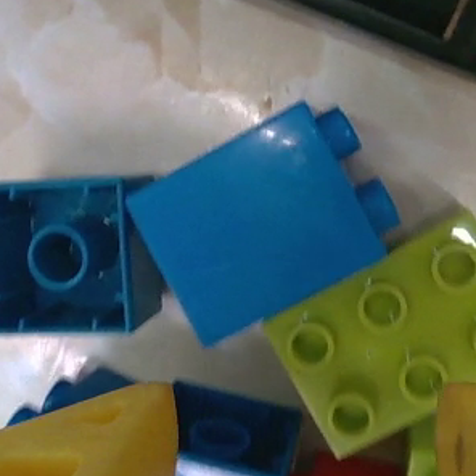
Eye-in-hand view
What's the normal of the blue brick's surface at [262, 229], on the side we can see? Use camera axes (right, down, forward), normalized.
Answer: x=-0.22, y=0.12, z=-0.97
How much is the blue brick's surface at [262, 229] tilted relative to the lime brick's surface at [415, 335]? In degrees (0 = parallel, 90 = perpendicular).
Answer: 1°
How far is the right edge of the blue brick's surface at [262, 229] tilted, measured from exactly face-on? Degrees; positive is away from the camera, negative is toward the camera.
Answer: -11
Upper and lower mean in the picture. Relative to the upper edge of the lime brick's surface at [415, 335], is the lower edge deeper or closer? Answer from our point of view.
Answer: Deeper
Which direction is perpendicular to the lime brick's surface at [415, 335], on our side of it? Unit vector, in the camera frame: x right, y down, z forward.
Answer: x=-0.21, y=0.11, z=-0.97
